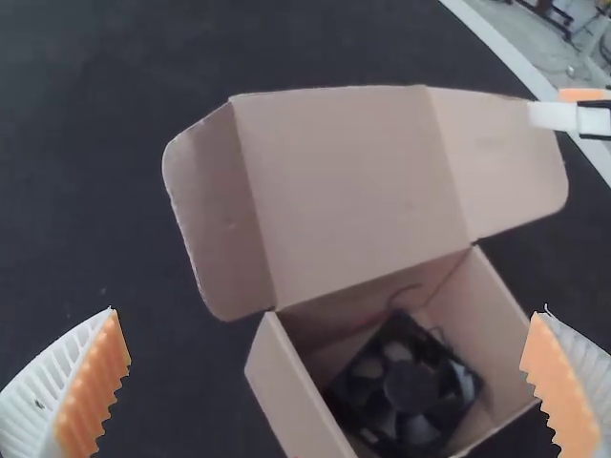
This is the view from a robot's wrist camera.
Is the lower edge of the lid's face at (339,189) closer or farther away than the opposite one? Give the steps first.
Normal (right, down, forward): (0.48, -0.13, -0.87)
Result: Closer.
